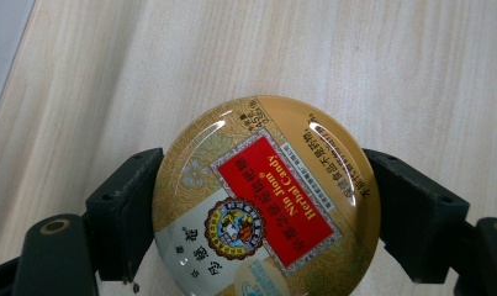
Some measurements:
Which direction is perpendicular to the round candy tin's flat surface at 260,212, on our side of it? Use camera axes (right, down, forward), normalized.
(0.03, -0.10, -0.99)
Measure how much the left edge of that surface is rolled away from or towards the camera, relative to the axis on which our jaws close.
Away from the camera by 1°.
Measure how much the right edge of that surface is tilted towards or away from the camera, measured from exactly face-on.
Away from the camera by 4°.
